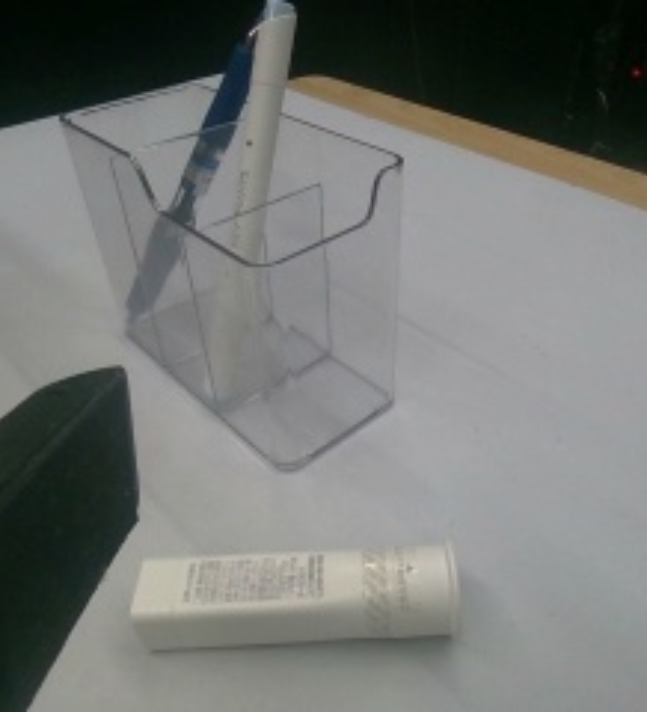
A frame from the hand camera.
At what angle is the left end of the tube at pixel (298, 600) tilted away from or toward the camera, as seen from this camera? Away from the camera by 8 degrees.
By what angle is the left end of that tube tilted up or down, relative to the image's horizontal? Down by 4 degrees.
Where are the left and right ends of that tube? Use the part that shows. (132, 610) and (458, 589)
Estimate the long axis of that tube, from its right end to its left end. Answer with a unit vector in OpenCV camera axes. (-0.99, 0.09, 0.08)
